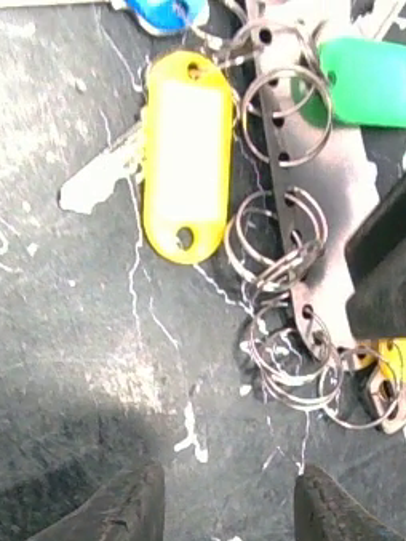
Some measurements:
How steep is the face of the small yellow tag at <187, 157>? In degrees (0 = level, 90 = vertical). 4 deg
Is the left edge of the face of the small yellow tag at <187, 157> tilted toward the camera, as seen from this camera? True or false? True
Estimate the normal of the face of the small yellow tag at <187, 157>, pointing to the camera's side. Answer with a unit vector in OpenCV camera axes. (0.42, -0.02, -0.91)
